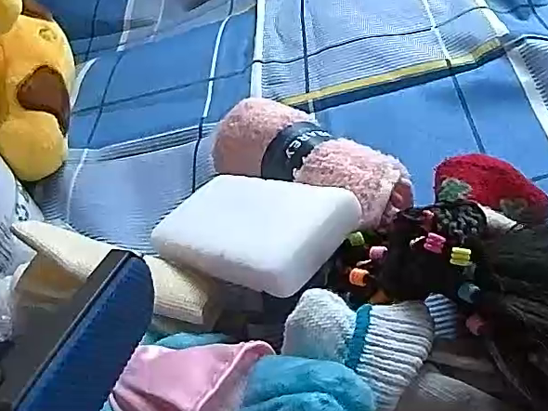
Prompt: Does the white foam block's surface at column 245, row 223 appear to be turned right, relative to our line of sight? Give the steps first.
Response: Normal (right, down, forward): x=-0.42, y=-0.69, z=-0.59
Result: no

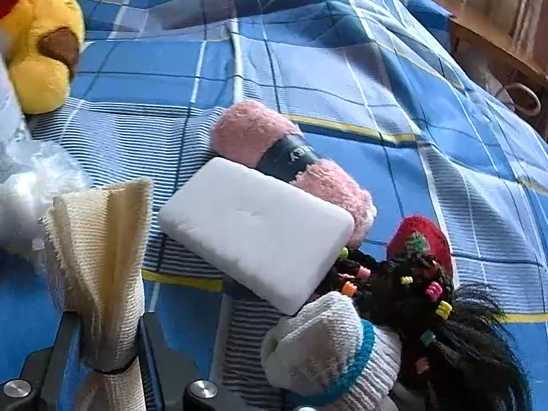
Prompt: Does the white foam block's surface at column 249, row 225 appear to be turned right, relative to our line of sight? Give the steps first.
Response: Normal (right, down, forward): x=-0.17, y=-0.60, z=-0.78
Result: no

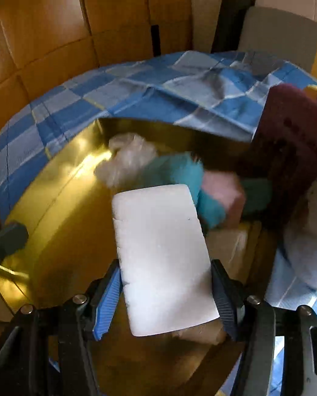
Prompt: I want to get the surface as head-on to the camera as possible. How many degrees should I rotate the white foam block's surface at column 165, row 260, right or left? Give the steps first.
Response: Normal (right, down, forward): x=0.01, y=-0.46, z=-0.89
Result: turn it 2 degrees left

